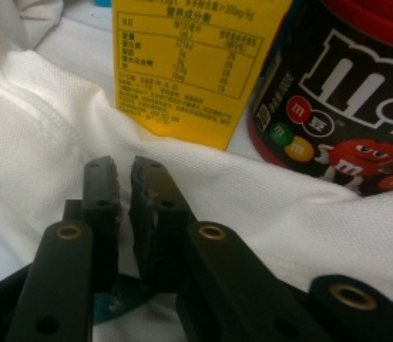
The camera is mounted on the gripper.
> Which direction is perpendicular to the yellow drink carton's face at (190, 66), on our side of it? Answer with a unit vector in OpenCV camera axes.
(-0.24, 0.72, -0.65)
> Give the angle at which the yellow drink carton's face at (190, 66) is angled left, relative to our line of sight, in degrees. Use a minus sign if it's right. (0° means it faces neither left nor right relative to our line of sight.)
15
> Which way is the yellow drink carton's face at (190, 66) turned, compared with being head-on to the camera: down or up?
Down.
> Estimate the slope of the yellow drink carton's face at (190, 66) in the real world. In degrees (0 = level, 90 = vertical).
84°.
